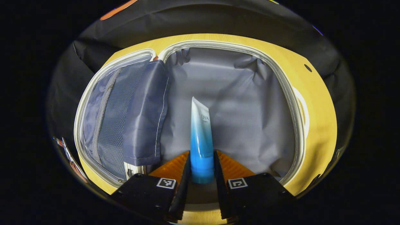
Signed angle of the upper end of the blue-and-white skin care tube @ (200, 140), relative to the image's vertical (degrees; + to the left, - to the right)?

2

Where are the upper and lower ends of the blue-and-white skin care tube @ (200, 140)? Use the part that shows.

(199, 96) and (203, 183)

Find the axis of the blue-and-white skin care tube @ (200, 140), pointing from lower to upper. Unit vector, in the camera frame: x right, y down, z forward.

(-0.02, -0.95, 0.33)

